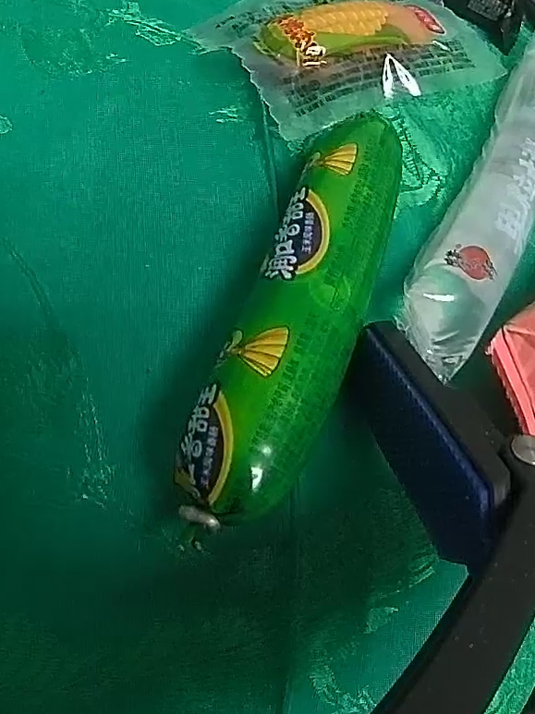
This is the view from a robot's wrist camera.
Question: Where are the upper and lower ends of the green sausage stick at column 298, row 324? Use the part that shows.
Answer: column 367, row 108 and column 205, row 530

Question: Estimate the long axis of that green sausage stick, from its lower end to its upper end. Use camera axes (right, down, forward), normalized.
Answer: (0.35, -0.86, 0.38)

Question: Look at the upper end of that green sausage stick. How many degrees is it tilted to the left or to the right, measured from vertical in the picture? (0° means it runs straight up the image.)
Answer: right by 21 degrees

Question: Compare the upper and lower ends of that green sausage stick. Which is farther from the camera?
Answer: upper

